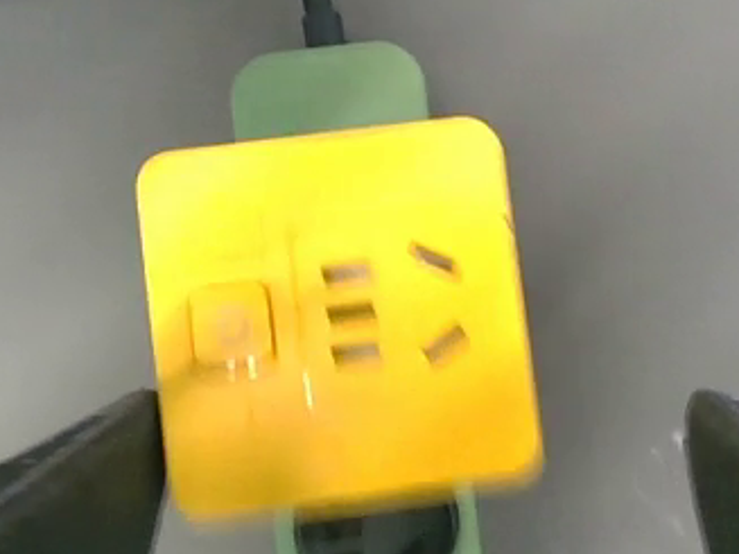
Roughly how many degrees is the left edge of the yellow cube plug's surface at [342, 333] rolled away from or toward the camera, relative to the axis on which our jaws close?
Toward by 2°
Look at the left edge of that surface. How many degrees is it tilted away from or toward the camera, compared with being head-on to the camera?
Away by 4°
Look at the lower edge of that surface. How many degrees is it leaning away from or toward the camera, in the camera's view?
Toward by 2°
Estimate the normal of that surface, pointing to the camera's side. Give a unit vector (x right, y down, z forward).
(-0.04, -0.09, -0.99)
